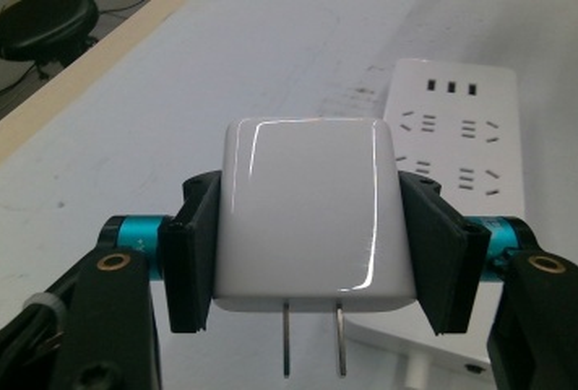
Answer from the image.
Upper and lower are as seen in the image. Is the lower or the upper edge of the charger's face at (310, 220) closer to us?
The lower edge
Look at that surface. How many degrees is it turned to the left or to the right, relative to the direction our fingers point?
5 degrees to the left
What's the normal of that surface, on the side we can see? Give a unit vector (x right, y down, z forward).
(-0.03, -0.39, -0.92)
